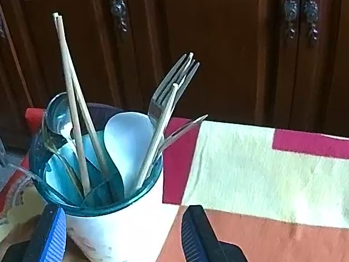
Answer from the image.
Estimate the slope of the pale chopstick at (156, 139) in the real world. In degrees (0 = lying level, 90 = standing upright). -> 66 degrees
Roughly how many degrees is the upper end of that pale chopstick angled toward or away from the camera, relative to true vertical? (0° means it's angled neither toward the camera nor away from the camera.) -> 1 degree away
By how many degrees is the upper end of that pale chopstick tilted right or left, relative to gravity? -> 24 degrees right
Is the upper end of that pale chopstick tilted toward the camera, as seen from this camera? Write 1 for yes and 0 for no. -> 1
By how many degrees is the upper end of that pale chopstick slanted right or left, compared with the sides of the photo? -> 21 degrees right
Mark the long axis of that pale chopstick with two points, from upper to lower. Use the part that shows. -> (177, 83) and (134, 195)
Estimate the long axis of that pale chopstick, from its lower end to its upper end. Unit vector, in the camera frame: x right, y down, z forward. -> [0.32, -0.79, -0.53]
